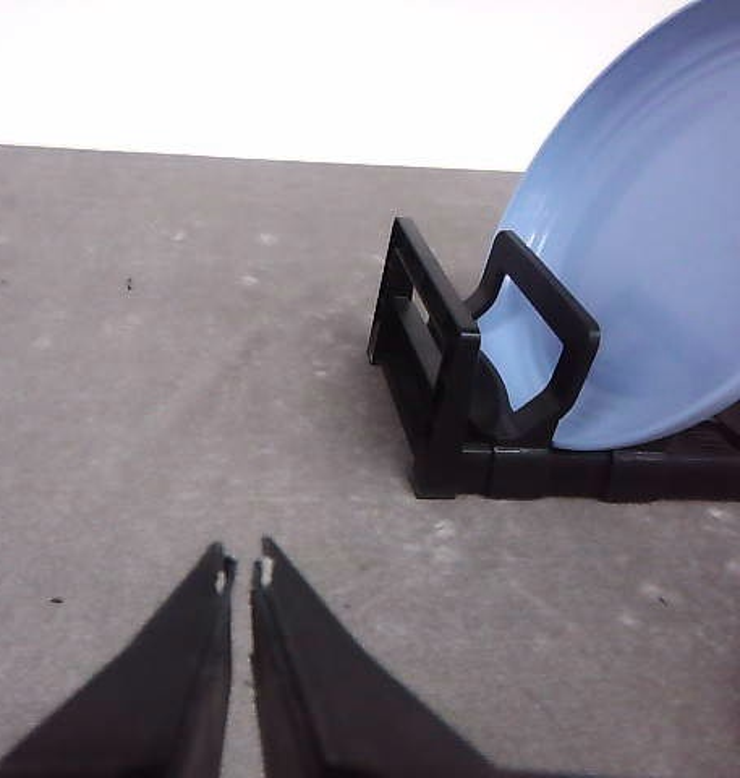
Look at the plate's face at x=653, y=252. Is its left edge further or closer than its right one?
further
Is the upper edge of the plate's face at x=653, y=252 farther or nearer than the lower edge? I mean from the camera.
farther
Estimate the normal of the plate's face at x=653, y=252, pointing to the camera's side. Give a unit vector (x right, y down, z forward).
[-0.85, -0.32, -0.42]
